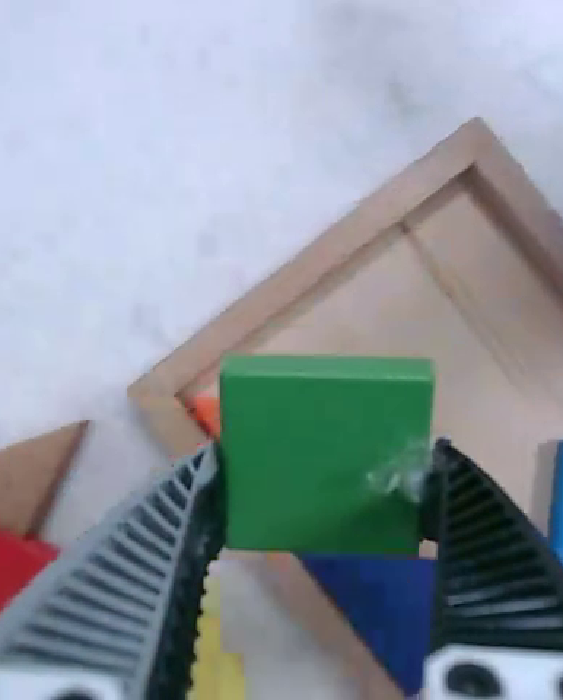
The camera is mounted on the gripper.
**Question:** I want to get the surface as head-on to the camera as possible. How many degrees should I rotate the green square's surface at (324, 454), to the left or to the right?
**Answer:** 0 degrees

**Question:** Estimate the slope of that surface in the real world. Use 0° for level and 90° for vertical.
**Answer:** 17 degrees

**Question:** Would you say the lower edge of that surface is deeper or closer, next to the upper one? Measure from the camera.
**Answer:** deeper

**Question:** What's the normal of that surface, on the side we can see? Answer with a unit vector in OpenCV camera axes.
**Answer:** x=-0.06, y=0.23, z=-0.97

